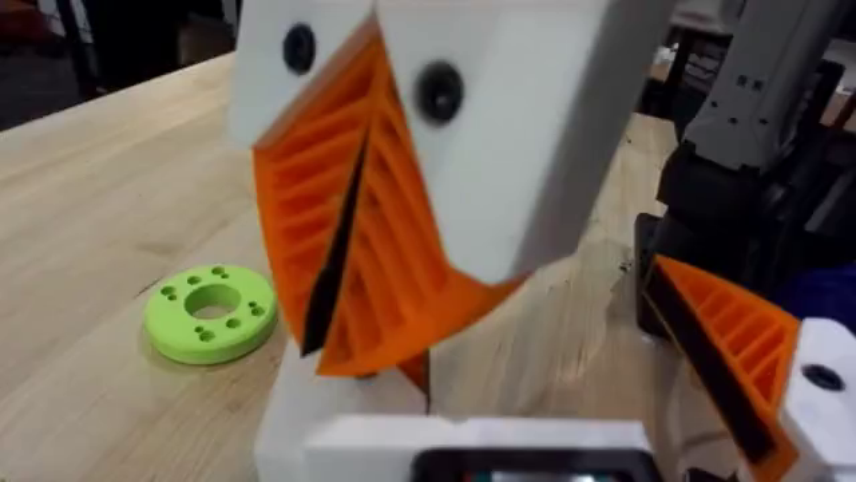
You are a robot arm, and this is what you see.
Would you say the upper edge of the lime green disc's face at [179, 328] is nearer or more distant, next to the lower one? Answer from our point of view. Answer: more distant
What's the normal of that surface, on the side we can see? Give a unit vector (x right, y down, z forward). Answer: [0.14, -0.80, -0.58]
